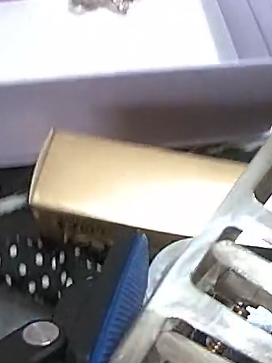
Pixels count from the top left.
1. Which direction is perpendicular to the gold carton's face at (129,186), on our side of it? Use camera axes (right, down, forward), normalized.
[0.03, -0.50, -0.87]
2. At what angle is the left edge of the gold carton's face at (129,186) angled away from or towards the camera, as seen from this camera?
Towards the camera by 1 degree.
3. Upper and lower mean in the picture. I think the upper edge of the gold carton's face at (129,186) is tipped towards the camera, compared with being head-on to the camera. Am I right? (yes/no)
No.
